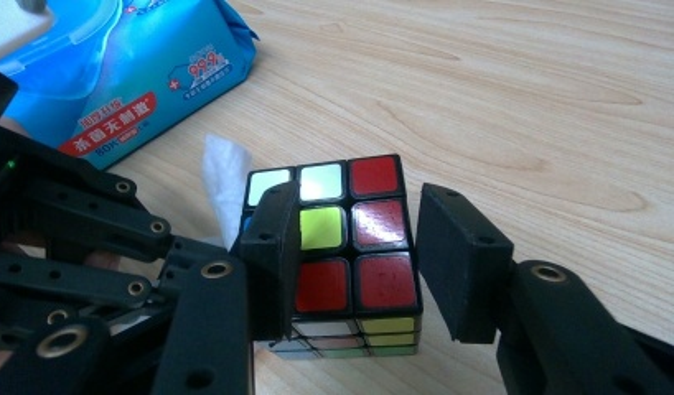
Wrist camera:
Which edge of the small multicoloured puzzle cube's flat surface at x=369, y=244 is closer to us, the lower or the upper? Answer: the lower edge
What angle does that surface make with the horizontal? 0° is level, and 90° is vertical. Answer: 4°
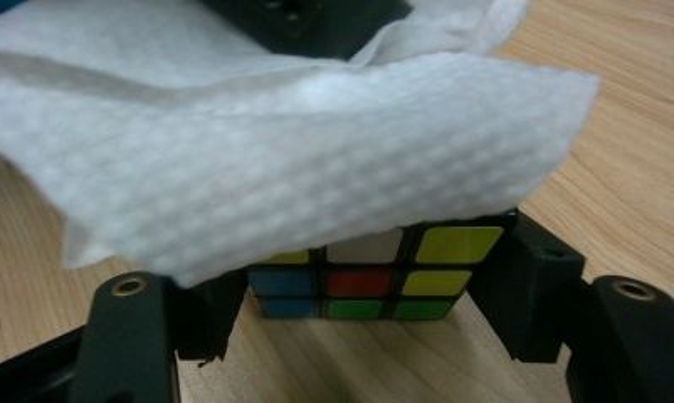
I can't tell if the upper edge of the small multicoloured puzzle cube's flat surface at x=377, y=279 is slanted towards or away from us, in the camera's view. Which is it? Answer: towards us
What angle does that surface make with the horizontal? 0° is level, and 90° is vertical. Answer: 84°
